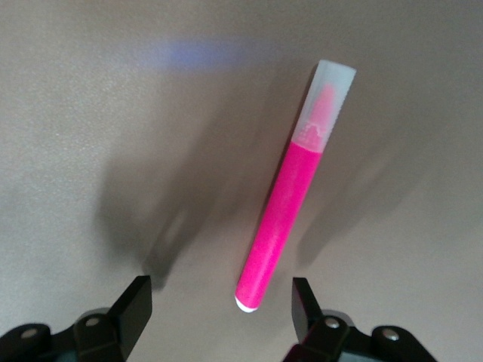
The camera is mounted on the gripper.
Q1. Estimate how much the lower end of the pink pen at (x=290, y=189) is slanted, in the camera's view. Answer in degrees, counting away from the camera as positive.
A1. 24

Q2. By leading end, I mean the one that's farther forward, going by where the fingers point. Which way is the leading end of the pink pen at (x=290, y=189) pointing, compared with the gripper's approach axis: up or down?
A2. Down.

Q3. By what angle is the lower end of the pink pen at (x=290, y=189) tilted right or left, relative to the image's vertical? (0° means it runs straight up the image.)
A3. Left by 20°.

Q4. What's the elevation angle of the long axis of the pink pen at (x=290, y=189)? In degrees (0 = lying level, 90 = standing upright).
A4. 0°.

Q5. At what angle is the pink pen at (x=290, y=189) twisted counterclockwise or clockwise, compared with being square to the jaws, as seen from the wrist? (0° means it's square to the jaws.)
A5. Clockwise by 17°.

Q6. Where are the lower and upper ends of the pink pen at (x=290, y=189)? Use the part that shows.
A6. (x=244, y=311) and (x=337, y=63)

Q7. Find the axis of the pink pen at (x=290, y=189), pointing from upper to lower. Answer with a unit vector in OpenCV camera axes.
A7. [-0.27, 0.89, 0.36]

